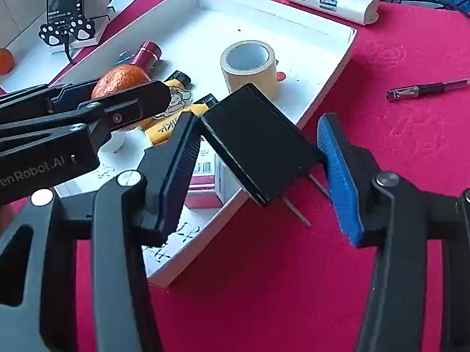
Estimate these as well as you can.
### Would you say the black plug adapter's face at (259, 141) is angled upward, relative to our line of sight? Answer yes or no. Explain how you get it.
Normal (right, down, forward): [-0.11, -0.20, -0.97]
Result: yes

